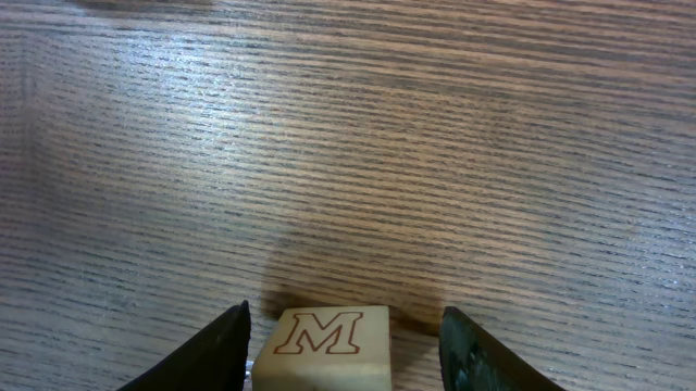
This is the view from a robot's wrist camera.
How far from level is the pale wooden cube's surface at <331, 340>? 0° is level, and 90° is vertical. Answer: 89°.
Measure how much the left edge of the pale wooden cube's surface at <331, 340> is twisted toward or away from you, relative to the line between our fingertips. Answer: Away by 4°.
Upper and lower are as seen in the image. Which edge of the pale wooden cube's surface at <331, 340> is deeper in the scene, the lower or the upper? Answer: Upper.
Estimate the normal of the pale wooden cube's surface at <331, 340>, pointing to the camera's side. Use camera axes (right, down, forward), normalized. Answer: [-0.07, -0.99, -0.14]
